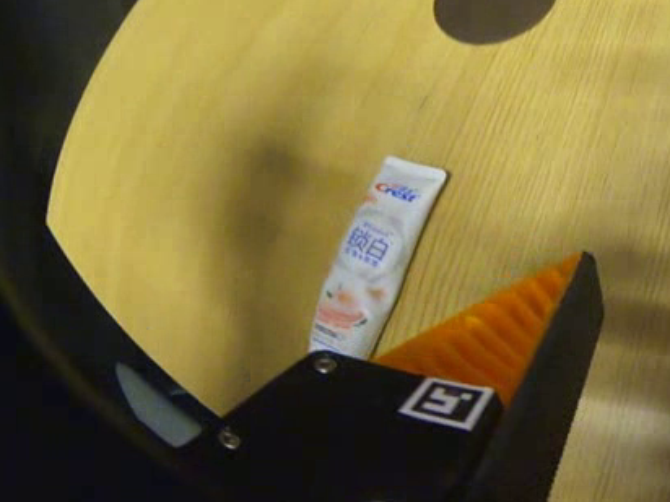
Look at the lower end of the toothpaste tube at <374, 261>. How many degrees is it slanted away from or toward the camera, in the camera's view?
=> 3 deg toward the camera.
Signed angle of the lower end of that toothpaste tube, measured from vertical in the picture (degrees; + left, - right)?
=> 22
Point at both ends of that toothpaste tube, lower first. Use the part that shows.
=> <338, 363> and <420, 159>
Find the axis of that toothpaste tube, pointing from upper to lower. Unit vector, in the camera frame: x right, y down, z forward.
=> (-0.42, 0.91, -0.03)
